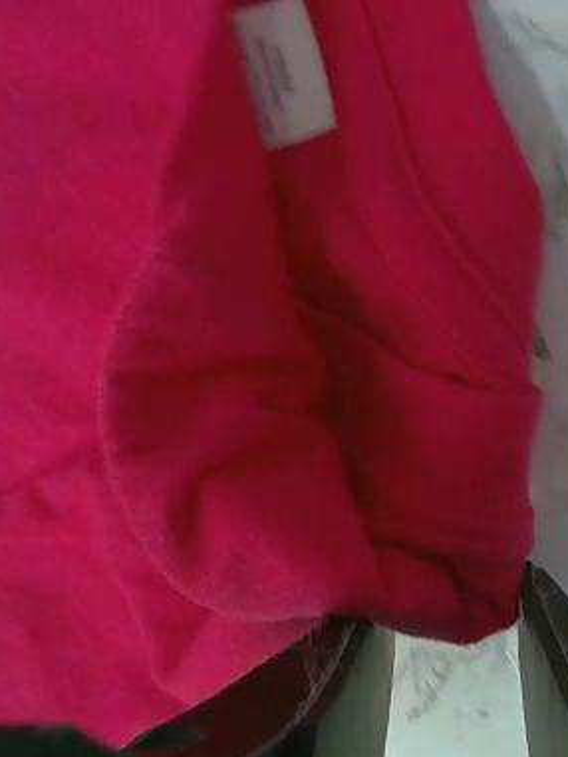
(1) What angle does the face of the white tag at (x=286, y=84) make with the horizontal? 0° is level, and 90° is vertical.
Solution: 6°
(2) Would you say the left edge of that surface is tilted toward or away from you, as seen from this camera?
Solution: away from me
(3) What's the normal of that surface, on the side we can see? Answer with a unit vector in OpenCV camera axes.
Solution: [-0.43, 0.15, -0.89]
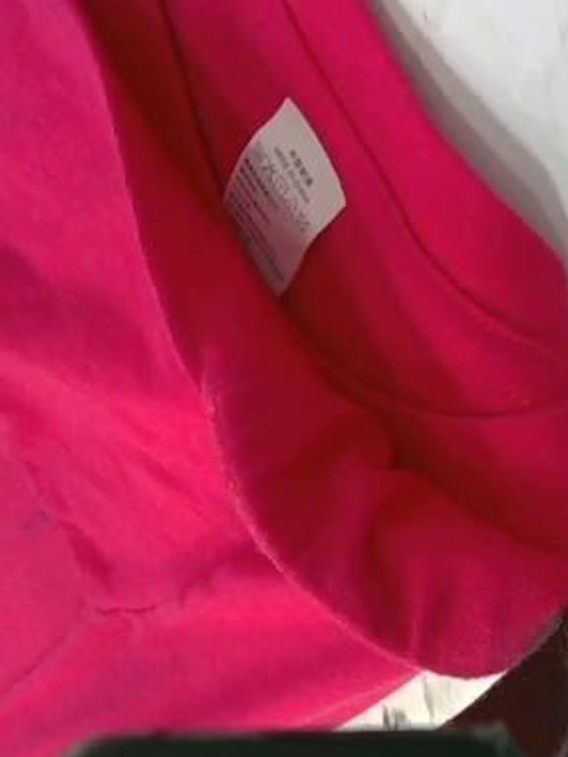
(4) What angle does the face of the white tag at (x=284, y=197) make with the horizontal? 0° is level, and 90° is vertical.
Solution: 10°
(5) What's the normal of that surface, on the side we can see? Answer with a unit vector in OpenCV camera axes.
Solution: [-0.67, 0.22, -0.70]
